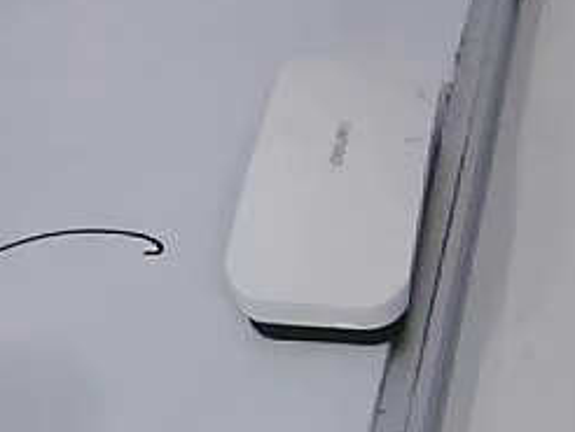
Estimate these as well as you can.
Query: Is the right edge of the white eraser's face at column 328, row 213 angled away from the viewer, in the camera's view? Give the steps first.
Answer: Normal (right, down, forward): (-0.14, -0.69, -0.71)
Result: no
